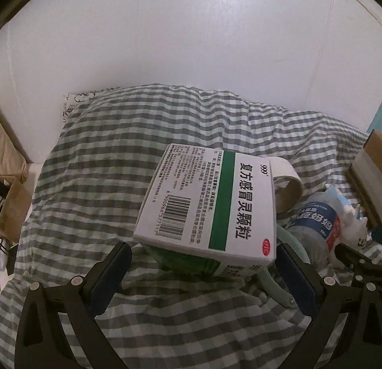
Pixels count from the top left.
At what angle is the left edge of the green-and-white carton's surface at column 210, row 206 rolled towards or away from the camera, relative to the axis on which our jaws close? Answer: 2 degrees towards
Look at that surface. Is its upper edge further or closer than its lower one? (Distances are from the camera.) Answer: Further
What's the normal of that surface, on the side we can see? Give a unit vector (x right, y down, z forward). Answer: x=-0.01, y=-0.54, z=-0.84
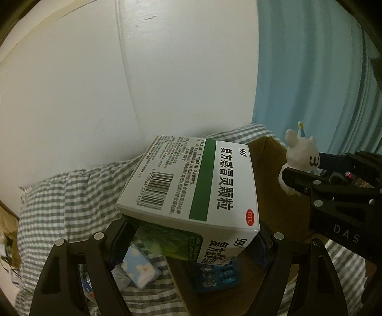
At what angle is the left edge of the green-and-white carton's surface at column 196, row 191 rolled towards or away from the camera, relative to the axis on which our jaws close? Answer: 0 degrees
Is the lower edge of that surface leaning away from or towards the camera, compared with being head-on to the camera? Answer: Towards
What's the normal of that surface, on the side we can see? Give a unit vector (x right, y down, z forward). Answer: x=0.03, y=-0.74, z=-0.67
